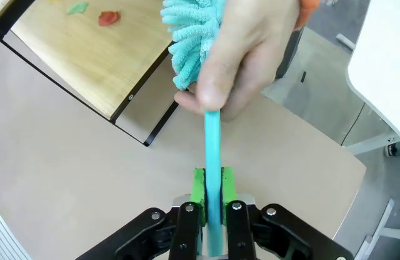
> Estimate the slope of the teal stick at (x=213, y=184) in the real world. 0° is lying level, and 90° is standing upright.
6°.
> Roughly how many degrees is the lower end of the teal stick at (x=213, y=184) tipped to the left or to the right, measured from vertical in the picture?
1° to the right.
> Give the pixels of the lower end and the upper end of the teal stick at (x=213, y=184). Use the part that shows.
(x=215, y=256) and (x=211, y=111)
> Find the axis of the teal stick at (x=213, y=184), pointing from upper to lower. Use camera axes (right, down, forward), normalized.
x=0.03, y=0.99, z=-0.13
